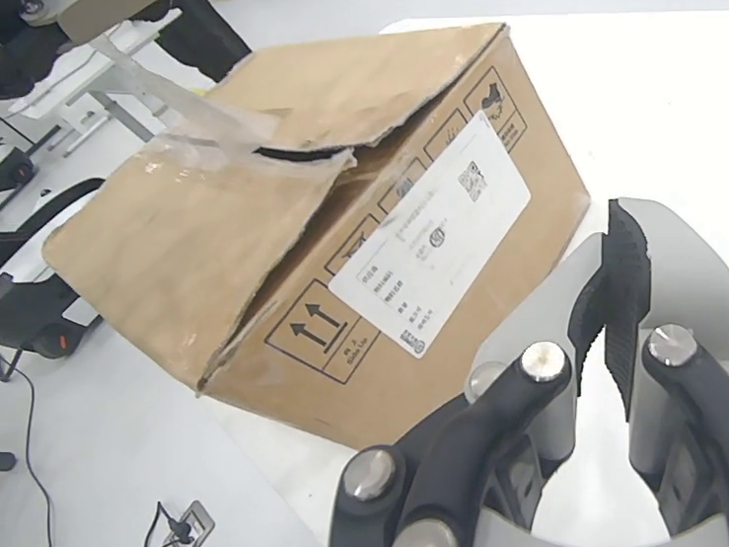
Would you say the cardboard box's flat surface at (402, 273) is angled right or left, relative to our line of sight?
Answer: right
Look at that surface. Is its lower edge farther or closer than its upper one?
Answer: farther
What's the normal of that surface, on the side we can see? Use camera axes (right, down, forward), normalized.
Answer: [0.54, 0.20, -0.82]
